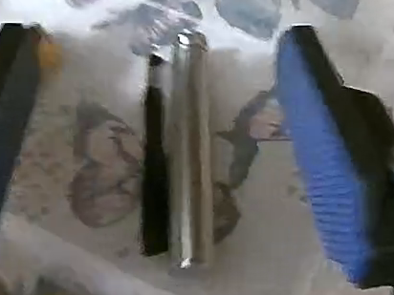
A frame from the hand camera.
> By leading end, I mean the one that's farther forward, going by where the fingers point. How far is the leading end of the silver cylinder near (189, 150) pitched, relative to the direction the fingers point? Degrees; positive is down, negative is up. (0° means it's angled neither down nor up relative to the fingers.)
-21
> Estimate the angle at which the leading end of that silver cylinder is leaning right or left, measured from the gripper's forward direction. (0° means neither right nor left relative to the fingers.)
0°
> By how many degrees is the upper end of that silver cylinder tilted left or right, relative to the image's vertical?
left by 2°
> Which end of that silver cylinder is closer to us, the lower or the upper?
the lower end
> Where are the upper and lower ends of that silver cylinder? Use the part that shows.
(184, 32) and (193, 268)
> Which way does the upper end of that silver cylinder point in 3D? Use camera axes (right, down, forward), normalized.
(-0.04, -0.87, 0.50)
